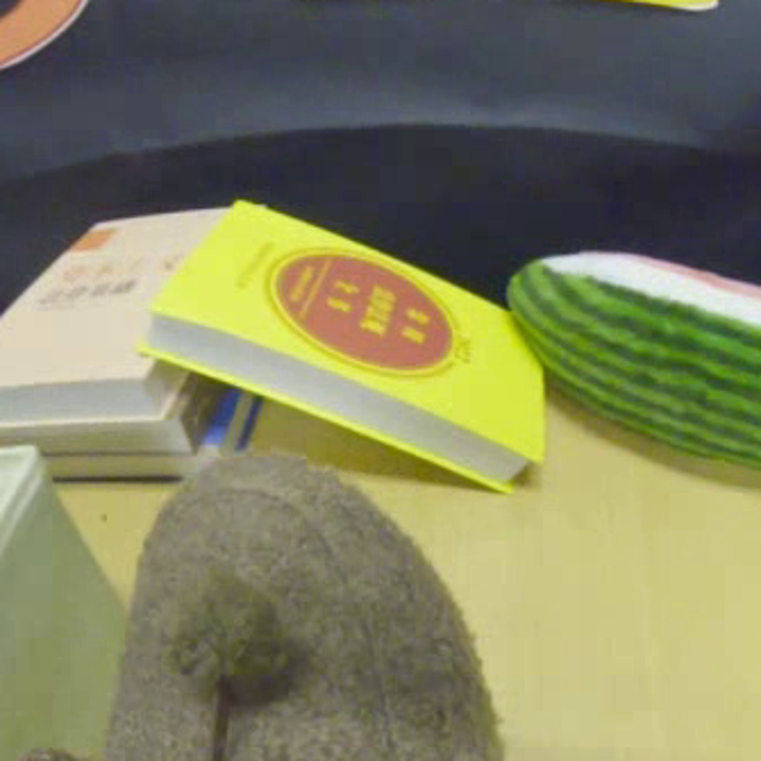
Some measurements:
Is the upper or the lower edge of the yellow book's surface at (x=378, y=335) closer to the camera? lower
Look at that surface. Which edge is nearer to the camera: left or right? left
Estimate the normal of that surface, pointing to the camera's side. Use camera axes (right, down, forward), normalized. [0.42, -0.65, -0.63]
